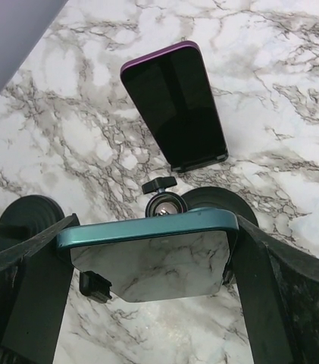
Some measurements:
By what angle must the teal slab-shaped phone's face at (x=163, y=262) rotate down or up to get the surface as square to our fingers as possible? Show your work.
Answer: Normal (right, down, forward): (0.09, 0.84, -0.54)
Fingers: (0.01, -0.76, 0.65)
Result: turn it up by 8°
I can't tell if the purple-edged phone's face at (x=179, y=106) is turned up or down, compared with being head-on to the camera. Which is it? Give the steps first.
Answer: Normal (right, down, forward): (0.08, 0.82, -0.56)
Result: down
